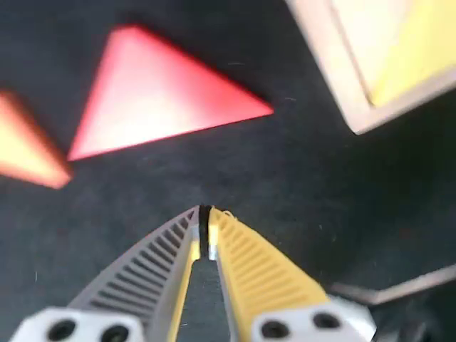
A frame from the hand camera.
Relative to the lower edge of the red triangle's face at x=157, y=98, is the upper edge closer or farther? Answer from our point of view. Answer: Closer
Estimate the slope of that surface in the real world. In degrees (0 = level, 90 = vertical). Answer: 1°
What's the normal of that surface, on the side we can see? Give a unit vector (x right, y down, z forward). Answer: [0.06, 0.57, -0.82]
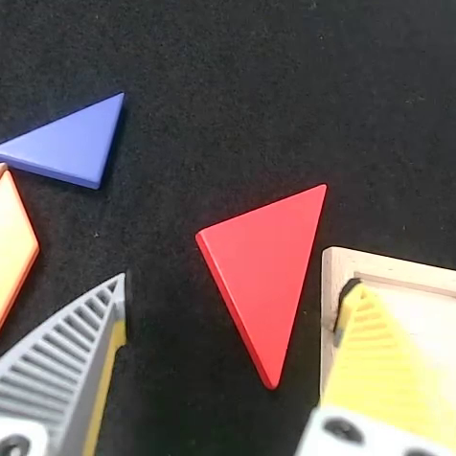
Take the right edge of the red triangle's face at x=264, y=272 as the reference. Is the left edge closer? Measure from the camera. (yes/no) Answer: Yes
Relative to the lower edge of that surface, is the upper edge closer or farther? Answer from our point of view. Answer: Farther
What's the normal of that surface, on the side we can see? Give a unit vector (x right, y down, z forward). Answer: [0.31, -0.33, -0.89]
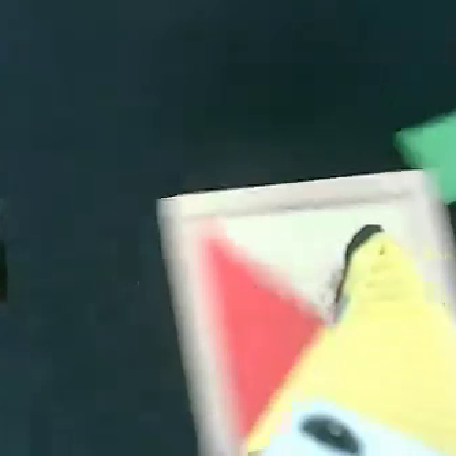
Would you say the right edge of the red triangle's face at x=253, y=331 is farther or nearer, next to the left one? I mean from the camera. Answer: Farther
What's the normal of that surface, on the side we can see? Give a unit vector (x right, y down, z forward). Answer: [0.28, -0.03, -0.96]
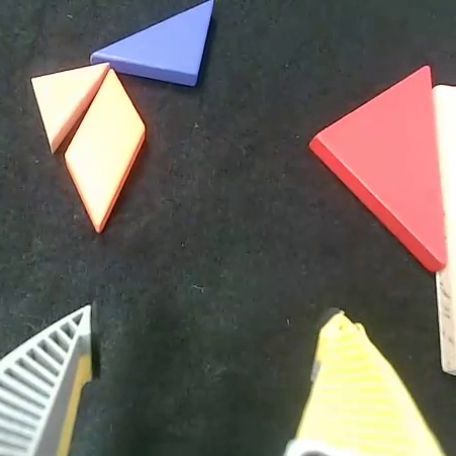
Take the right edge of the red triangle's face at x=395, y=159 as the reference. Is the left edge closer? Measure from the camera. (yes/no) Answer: Yes
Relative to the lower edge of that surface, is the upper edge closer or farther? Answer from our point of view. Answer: Farther
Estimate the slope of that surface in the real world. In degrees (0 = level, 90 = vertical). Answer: 2°
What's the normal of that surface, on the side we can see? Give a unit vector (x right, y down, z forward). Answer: [0.20, -0.38, -0.90]
